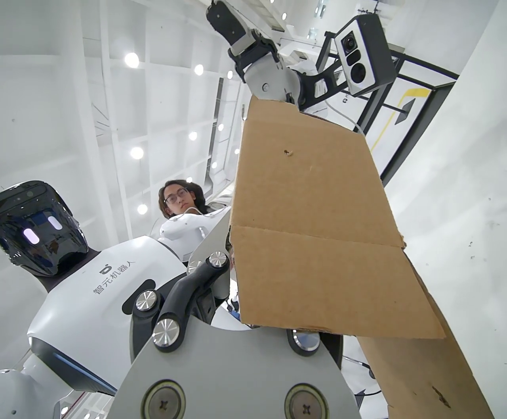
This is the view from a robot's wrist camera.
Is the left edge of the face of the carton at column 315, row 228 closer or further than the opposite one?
Closer.
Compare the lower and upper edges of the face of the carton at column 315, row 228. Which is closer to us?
The lower edge.
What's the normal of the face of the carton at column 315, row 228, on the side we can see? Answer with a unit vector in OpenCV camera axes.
[0.11, -0.60, -0.80]
